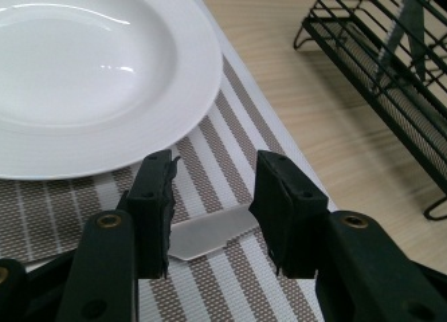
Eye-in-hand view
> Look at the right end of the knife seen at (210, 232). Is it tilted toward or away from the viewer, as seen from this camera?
away
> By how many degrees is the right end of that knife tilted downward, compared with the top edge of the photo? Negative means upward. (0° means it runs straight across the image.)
-23
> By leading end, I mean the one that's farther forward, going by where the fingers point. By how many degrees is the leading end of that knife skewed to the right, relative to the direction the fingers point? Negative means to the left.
60
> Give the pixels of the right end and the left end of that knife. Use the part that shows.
(253, 213) and (167, 250)
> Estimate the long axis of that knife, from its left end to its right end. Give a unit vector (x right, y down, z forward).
[0.81, -0.25, 0.53]
